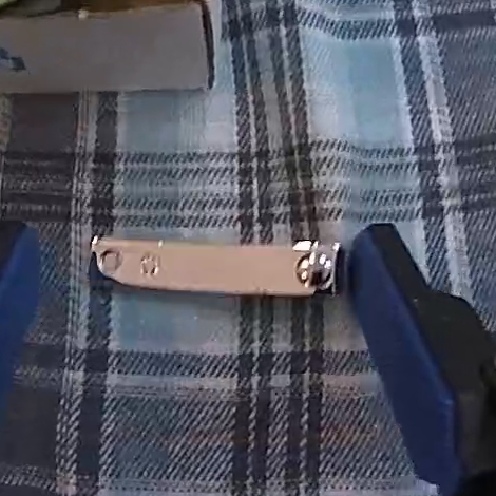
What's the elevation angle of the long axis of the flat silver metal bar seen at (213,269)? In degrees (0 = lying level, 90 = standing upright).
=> 7°.
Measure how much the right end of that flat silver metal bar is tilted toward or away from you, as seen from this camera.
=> Toward by 11°.
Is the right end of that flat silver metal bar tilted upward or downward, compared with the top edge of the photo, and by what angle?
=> Down by 2°.
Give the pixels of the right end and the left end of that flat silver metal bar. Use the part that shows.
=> (337,271) and (90,261)
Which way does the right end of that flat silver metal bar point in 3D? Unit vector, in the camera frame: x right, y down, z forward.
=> [0.99, 0.03, -0.13]
